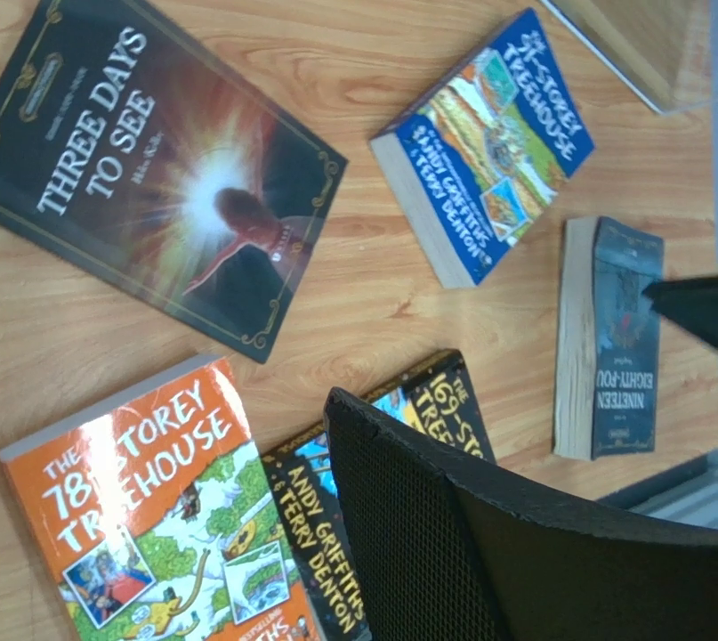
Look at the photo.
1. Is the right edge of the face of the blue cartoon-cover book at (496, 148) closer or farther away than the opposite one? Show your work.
Normal (right, down, forward): [0.70, -0.01, -0.71]
Result: farther away
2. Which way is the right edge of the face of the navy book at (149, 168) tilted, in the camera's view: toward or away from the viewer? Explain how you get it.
Normal (right, down, forward): [0.71, 0.03, -0.70]
Result: away from the viewer
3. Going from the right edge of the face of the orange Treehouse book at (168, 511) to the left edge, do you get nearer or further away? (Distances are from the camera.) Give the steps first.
Normal (right, down, forward): [0.70, 0.01, -0.71]
Result: nearer
